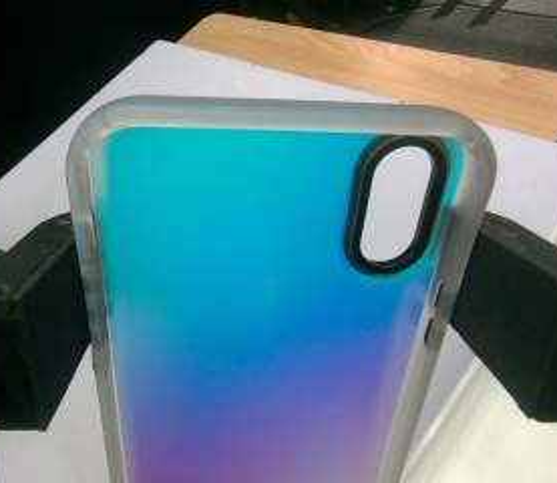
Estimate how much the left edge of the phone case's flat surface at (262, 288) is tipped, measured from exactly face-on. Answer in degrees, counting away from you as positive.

-4

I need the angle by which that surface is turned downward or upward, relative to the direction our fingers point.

down by 7 deg

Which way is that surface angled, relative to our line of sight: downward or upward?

down

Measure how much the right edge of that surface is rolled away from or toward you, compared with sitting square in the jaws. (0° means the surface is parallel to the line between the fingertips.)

0 deg

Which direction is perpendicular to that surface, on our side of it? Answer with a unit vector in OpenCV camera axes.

x=0.09, y=0.42, z=-0.90

